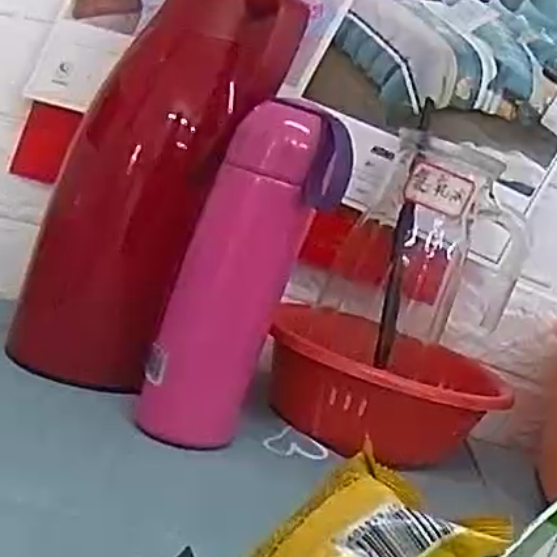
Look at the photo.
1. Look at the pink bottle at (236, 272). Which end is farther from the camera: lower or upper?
Lower
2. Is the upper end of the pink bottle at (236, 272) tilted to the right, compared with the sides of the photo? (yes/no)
Yes
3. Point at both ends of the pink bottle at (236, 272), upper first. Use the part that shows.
(307, 104) and (179, 445)
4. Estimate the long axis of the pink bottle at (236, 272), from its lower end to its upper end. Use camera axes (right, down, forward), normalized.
(0.32, -0.93, -0.18)
